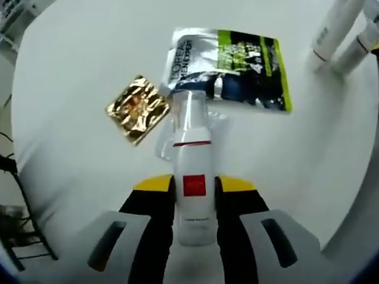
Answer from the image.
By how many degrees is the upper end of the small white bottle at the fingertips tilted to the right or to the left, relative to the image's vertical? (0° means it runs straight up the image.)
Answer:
2° left
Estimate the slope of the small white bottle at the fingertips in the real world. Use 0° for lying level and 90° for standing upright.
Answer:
4°
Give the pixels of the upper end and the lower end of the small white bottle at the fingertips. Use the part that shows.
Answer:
[190, 91] and [196, 245]
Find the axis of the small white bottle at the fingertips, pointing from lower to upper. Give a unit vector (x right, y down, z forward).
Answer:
[-0.04, -0.99, 0.10]
